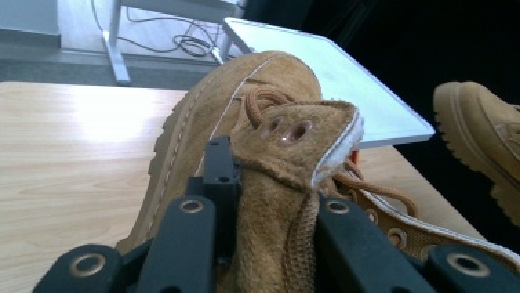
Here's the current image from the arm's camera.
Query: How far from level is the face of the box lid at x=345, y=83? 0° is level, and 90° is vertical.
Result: 1°
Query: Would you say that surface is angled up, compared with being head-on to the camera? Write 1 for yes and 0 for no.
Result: 1
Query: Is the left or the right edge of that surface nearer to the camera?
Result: The left edge
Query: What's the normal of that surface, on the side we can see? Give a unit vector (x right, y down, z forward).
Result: (0.43, -0.70, -0.57)
